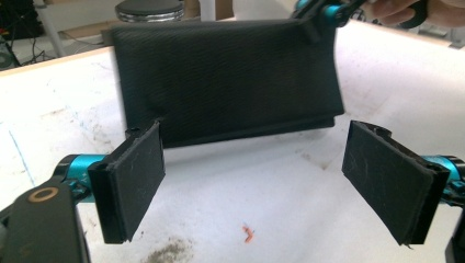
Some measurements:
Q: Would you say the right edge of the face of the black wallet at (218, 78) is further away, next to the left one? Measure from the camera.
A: yep
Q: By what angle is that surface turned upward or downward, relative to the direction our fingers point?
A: up by 8 degrees
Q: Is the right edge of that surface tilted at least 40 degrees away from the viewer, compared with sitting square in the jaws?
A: nope
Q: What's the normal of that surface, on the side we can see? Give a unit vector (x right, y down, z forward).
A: [0.26, 0.17, -0.95]
